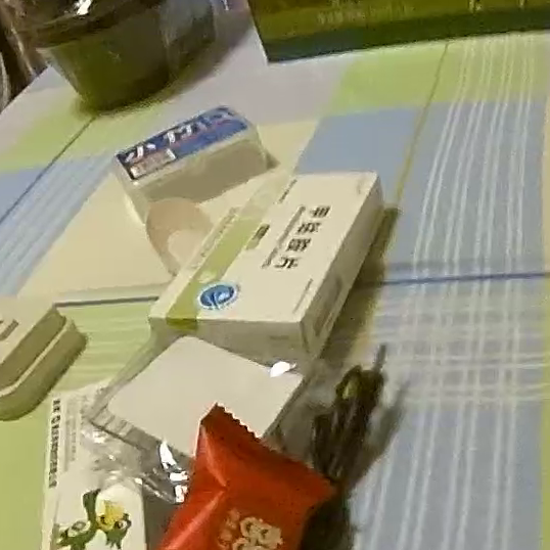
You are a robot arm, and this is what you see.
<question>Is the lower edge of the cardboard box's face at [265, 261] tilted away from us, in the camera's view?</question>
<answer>No</answer>
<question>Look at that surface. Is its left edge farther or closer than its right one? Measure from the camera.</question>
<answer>Farther</answer>
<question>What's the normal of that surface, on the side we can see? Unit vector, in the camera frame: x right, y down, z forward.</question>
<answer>(-0.22, -0.81, -0.54)</answer>
